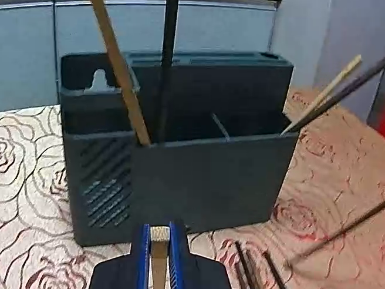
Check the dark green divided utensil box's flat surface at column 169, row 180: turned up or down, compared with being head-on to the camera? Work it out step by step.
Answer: Normal (right, down, forward): x=0.29, y=0.57, z=-0.76
Result: Down
